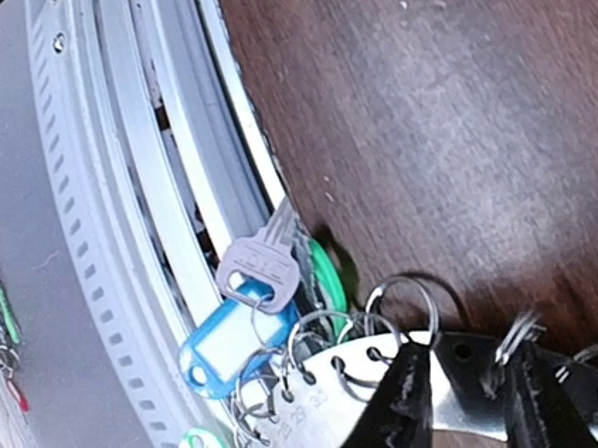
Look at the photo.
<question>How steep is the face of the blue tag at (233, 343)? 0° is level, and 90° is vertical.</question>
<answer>18 degrees</answer>
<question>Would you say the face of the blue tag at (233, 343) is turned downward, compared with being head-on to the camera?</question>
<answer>yes</answer>
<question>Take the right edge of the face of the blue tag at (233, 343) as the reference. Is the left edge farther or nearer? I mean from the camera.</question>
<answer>farther</answer>
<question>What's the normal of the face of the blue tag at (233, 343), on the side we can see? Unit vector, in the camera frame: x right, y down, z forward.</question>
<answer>(-0.39, 0.12, -0.91)</answer>
